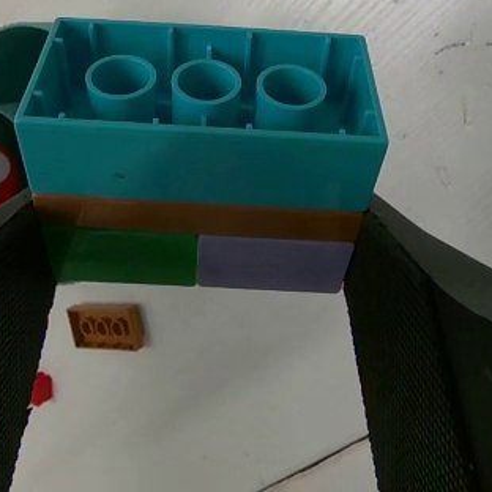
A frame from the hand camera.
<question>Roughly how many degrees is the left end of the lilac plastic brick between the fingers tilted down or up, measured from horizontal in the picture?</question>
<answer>up by 5 degrees</answer>
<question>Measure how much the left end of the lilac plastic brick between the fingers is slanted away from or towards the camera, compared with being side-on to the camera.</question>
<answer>towards the camera by 10 degrees</answer>
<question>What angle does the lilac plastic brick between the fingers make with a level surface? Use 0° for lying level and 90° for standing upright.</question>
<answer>34 degrees</answer>
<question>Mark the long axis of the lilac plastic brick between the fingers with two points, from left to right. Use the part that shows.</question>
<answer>(197, 259) and (352, 272)</answer>
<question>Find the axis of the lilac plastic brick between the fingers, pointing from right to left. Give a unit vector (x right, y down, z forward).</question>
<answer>[-0.99, -0.08, -0.12]</answer>
